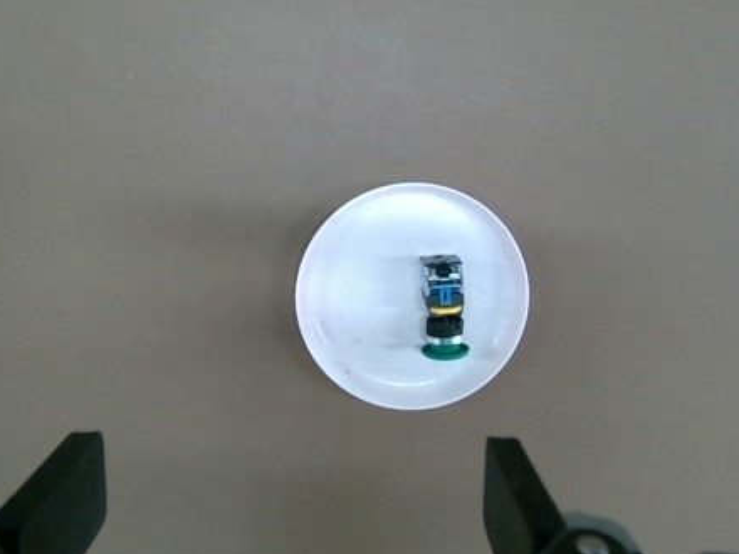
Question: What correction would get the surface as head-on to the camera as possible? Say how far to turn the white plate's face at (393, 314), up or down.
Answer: Turn it 15° up

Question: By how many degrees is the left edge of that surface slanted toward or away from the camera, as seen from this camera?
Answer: 4° toward

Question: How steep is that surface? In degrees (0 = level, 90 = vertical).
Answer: 2°

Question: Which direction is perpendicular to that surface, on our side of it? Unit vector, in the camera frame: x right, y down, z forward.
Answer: (0.03, 0.20, -0.98)

